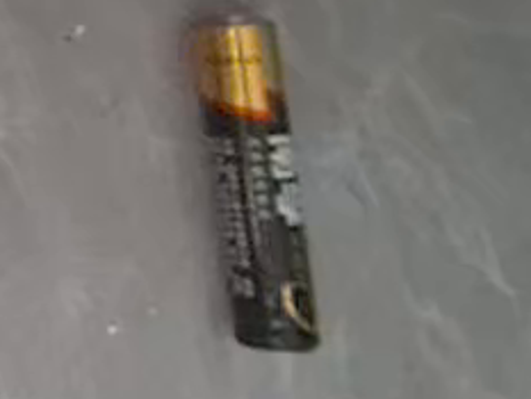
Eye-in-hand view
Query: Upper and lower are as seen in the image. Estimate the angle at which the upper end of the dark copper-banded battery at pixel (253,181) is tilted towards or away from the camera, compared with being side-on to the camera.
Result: Towards the camera by 7 deg.
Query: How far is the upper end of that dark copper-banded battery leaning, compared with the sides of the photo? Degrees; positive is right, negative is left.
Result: -8
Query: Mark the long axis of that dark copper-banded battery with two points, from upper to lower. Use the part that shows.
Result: (231,20) and (277,348)
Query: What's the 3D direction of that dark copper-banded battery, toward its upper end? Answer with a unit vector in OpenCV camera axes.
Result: (-0.07, -0.99, -0.14)
